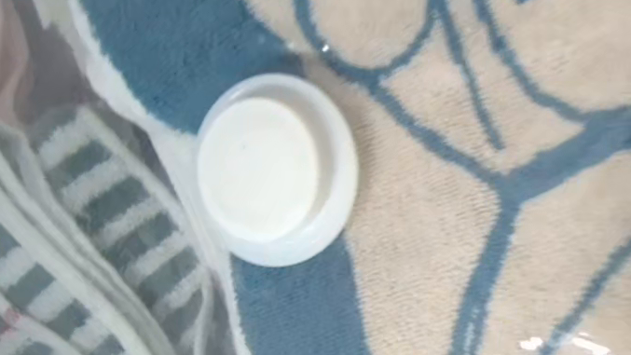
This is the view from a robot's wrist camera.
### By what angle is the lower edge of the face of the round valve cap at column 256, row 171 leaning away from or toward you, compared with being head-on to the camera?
Away from me by 5°.

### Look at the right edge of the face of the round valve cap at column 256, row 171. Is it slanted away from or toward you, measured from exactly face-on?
Toward me.

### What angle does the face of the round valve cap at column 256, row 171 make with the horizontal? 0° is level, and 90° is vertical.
8°.

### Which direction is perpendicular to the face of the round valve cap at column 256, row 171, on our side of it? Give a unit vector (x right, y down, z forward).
(-0.53, 0.07, -0.84)

